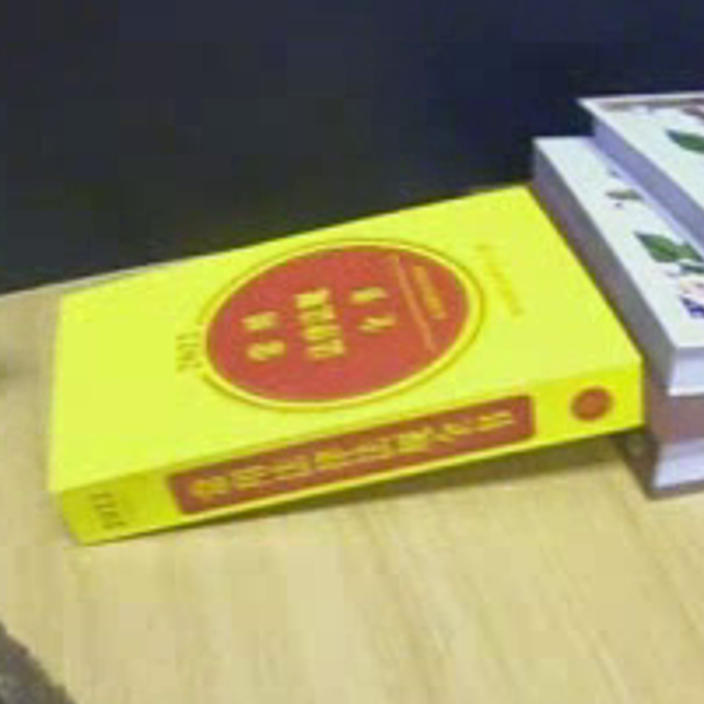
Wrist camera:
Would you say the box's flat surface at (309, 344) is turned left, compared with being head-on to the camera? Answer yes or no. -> yes
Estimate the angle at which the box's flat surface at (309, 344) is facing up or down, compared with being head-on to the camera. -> 52° up
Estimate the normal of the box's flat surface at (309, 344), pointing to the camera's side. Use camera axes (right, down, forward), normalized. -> [-0.18, -0.77, -0.61]
